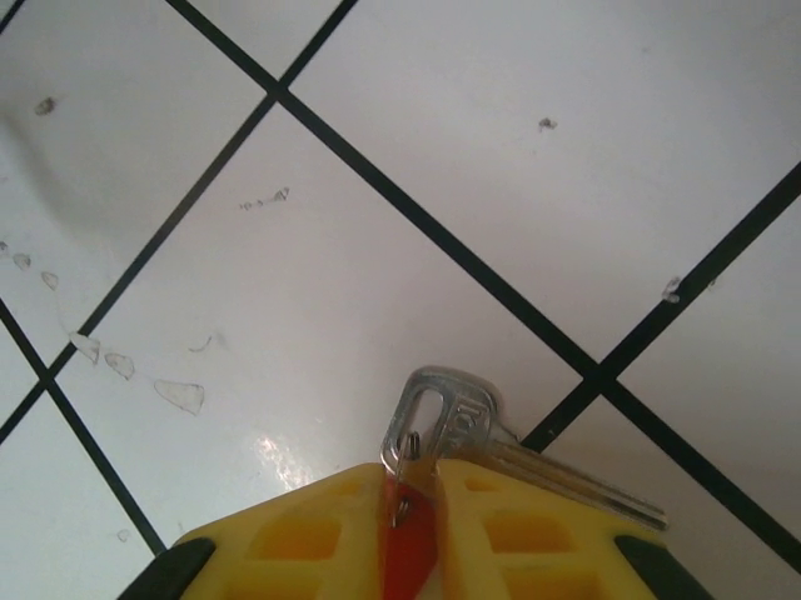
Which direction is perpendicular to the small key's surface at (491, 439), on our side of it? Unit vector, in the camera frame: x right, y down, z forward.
[-0.30, -0.12, -0.95]
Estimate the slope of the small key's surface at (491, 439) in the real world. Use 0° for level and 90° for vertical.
0 degrees
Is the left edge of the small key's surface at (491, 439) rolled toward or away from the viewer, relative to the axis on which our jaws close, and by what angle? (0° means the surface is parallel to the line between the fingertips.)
17 degrees away
